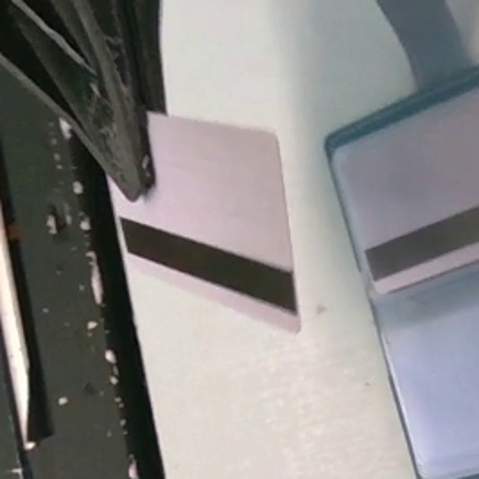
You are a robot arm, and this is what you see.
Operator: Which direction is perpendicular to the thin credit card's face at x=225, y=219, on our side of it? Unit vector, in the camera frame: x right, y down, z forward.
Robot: [-0.77, 0.04, -0.64]
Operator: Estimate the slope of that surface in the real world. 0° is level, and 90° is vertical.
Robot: 28°
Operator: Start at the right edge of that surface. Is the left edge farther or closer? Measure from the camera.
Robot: Farther
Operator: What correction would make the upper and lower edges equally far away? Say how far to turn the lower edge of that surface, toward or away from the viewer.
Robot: Turn it 2° toward the viewer
